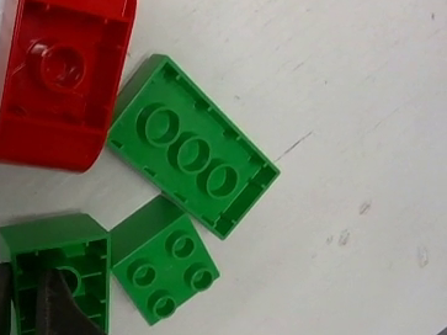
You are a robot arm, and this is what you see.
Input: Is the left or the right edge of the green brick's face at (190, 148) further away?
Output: Right
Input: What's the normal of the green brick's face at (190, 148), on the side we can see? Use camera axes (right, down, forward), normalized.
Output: x=0.56, y=0.25, z=-0.79
